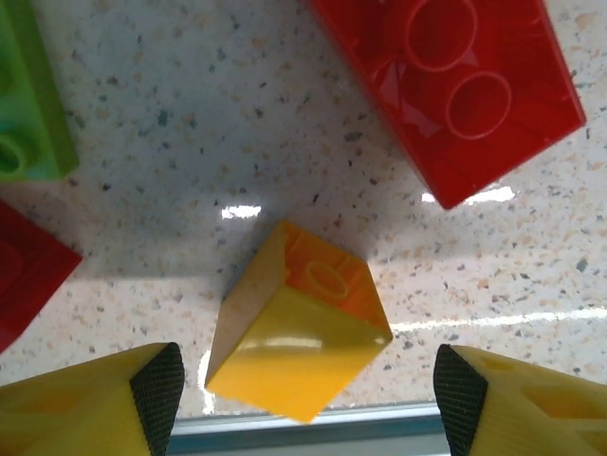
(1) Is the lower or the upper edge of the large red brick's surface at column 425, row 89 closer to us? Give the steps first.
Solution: Normal (right, down, forward): (0.06, 0.48, -0.88)
Result: Upper
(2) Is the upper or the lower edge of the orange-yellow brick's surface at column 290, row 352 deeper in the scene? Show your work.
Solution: Normal (right, down, forward): (0.06, 0.47, -0.88)
Result: Lower
